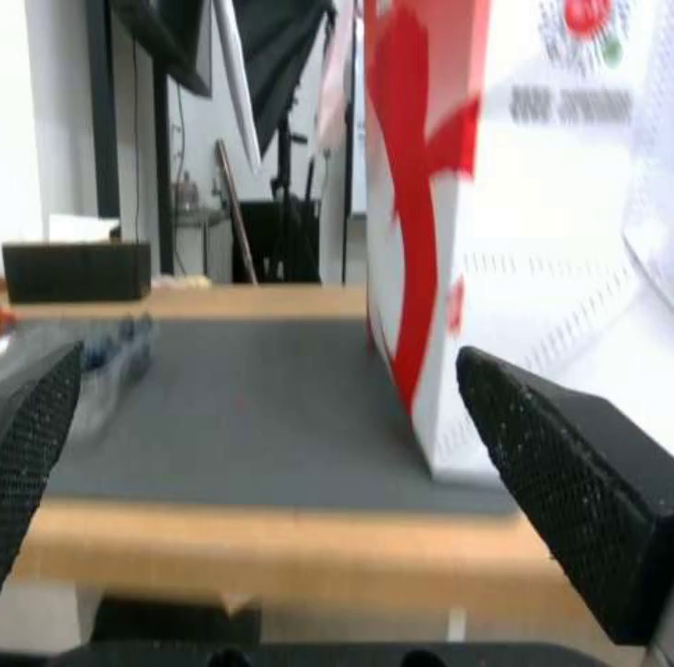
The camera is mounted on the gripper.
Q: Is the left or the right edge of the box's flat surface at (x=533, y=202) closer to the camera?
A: the left edge
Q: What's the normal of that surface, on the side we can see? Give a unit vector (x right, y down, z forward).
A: [0.10, 0.21, -0.97]
